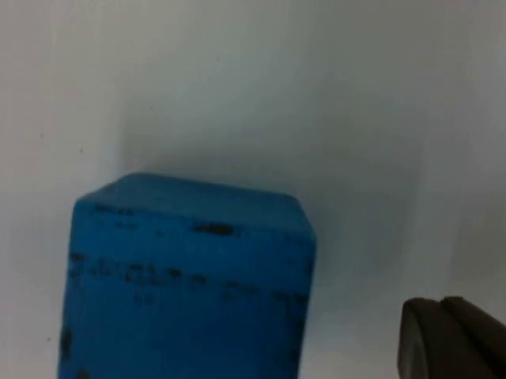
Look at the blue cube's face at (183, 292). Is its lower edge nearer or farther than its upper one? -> Farther.
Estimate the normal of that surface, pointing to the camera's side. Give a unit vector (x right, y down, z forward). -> x=0.00, y=0.09, z=-1.00
